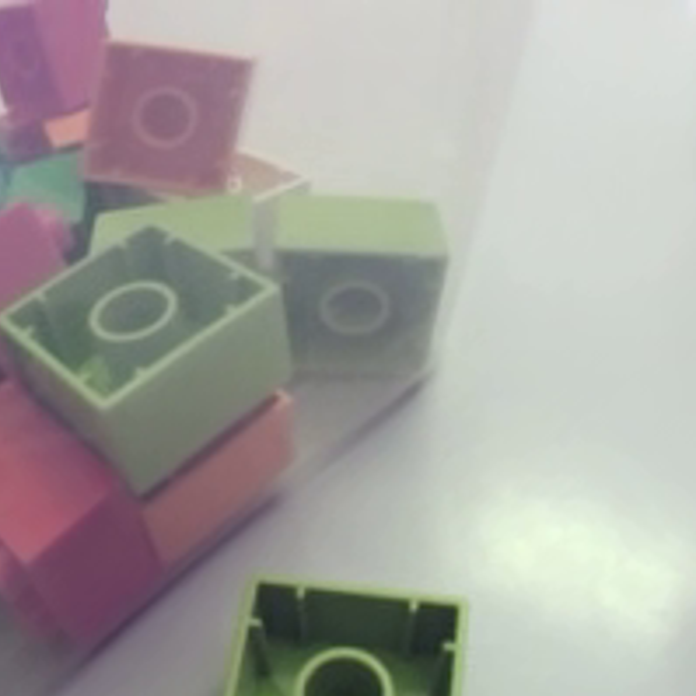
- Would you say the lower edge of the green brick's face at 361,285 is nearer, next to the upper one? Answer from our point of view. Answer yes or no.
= No
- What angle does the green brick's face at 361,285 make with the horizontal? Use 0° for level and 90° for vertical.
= 85°
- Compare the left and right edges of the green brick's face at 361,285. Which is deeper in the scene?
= The right edge
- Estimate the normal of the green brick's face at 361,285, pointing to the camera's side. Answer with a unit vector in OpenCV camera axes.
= (0.66, 0.57, -0.48)
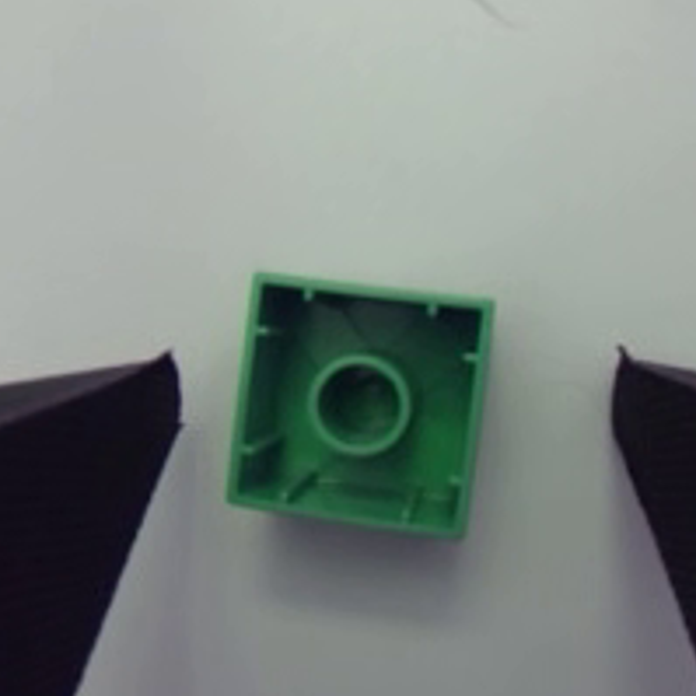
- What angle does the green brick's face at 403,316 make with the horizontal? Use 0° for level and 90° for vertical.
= 6°
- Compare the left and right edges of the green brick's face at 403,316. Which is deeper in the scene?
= The left edge
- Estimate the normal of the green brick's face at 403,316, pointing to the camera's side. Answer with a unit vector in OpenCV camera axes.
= (-0.25, -0.01, -0.97)
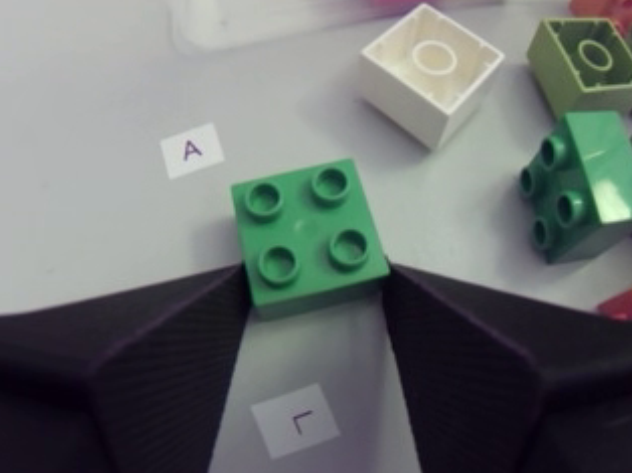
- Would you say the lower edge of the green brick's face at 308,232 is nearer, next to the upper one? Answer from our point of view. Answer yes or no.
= Yes
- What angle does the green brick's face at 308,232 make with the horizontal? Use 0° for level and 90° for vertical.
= 3°
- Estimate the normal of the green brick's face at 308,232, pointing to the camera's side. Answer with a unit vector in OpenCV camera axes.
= (0.01, -0.30, -0.95)
